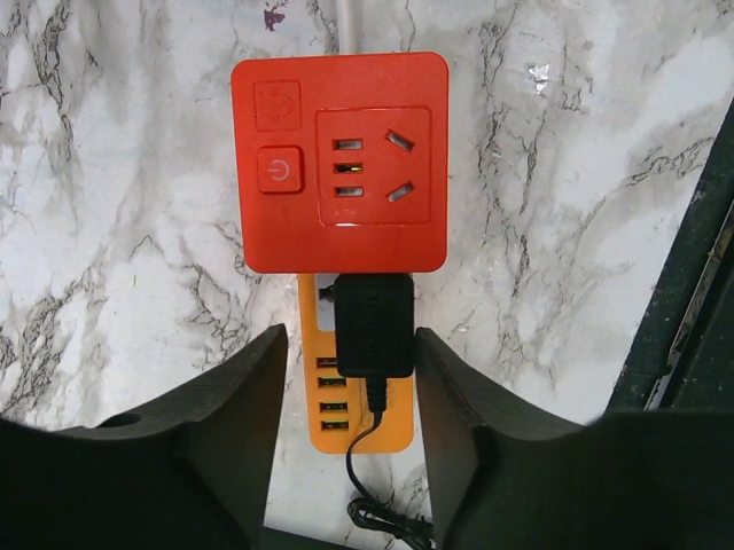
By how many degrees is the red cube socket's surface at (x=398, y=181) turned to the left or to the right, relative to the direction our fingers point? to the left by 4 degrees
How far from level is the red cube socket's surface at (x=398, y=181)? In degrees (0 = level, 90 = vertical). 2 degrees
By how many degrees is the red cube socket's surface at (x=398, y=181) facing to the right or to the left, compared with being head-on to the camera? 0 degrees
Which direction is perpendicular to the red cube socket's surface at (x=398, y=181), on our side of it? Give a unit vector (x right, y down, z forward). (-0.07, 0.21, -0.98)
